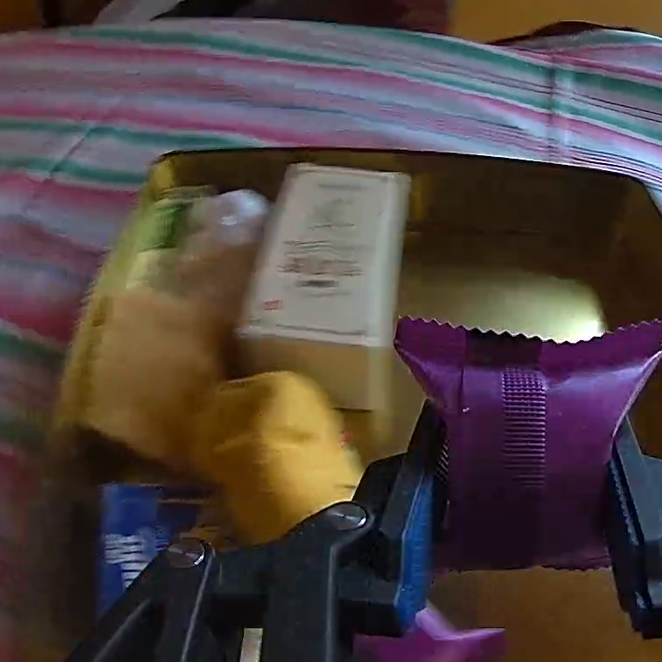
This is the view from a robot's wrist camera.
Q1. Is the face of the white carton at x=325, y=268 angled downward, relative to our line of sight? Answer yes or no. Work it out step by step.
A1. Normal (right, down, forward): (-0.05, -0.55, -0.83)
Result: No.

